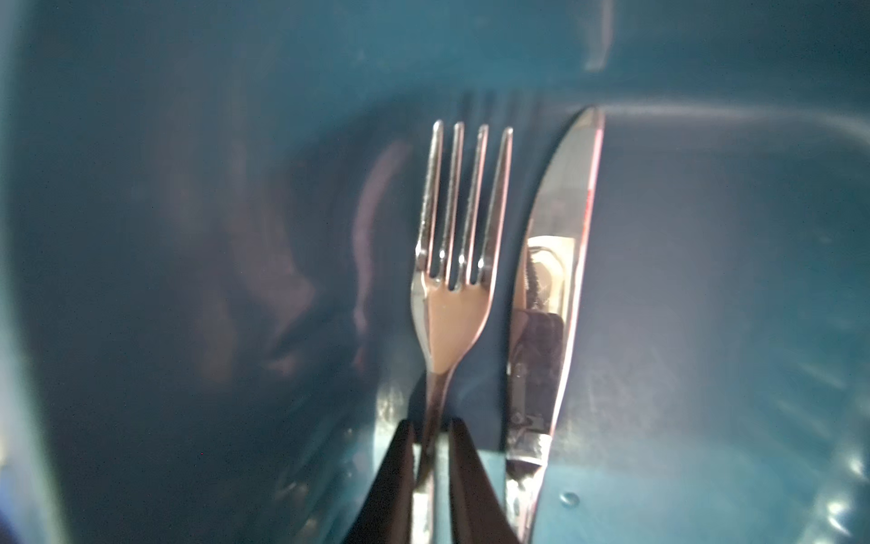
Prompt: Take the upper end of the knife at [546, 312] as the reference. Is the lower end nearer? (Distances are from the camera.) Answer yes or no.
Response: No.

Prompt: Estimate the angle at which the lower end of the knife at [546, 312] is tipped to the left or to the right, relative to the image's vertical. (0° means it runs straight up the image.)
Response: Left by 8°.

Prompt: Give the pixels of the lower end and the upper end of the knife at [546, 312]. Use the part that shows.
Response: [512, 538] and [576, 107]

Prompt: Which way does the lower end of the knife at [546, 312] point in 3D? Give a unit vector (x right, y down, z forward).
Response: (-0.06, 0.97, 0.25)

